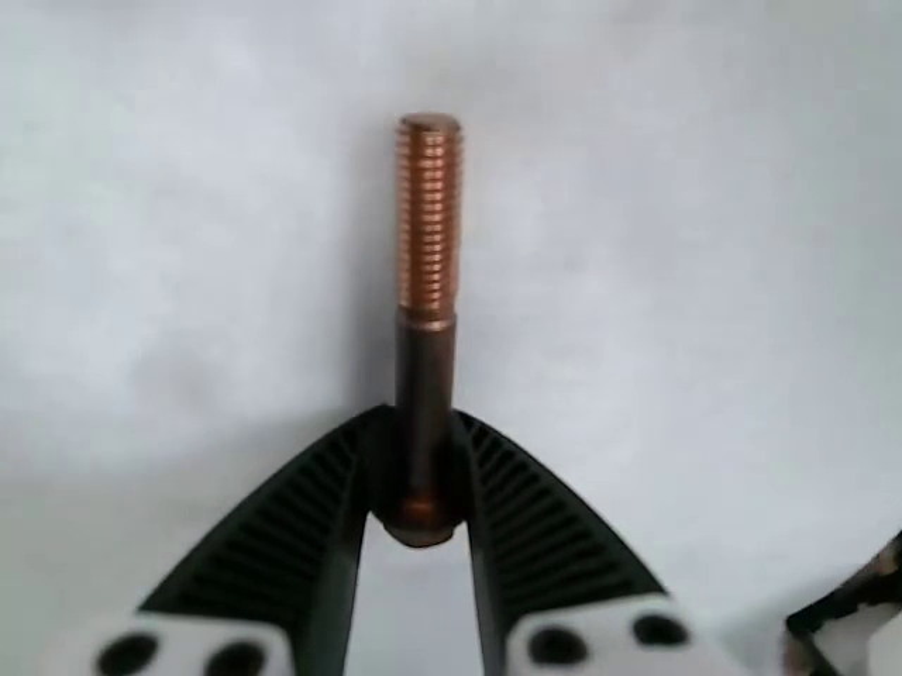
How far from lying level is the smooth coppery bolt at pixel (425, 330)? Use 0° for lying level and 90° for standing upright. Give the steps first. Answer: Ends: upper (433, 113); lower (416, 545)
Axis, lower to upper (right, down, forward): (0.05, -0.88, -0.47)
Up: (0.26, 0.52, -0.81)
Result: 4°
